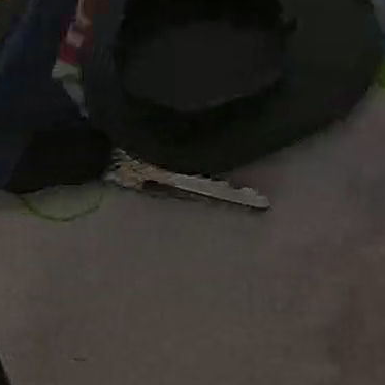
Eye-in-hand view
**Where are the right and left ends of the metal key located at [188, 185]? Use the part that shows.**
[271, 200] and [107, 166]

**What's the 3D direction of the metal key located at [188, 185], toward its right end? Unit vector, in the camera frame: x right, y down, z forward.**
(0.98, 0.20, -0.02)

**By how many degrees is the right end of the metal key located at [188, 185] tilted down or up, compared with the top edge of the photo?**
Down by 11°.

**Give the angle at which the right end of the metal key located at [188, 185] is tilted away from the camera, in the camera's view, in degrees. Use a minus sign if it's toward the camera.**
-2

